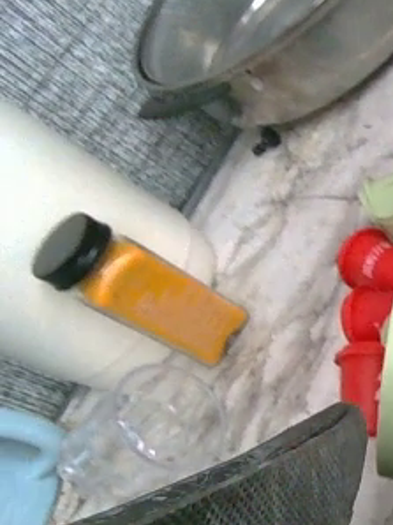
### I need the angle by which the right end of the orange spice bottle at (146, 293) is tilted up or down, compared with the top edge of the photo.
down by 28 degrees

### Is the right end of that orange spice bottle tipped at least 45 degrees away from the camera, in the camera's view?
no

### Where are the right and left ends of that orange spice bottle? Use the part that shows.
(233, 340) and (46, 239)

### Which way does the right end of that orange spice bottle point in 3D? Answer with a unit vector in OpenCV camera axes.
[0.77, 0.51, 0.39]

